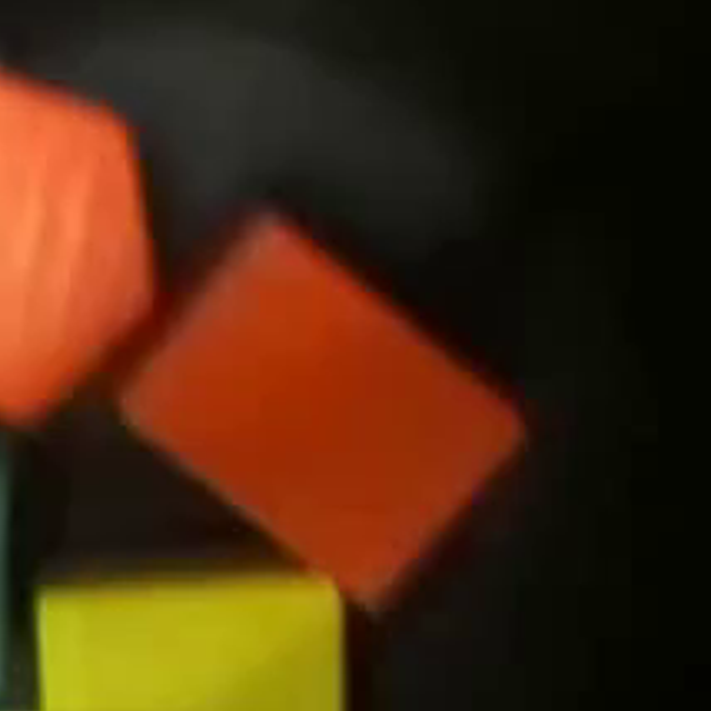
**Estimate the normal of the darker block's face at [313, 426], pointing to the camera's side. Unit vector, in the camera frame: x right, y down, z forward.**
x=0.11, y=0.21, z=-0.97

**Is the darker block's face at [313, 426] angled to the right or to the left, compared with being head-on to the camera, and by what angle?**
5 deg right

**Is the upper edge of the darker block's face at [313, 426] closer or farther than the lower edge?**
closer

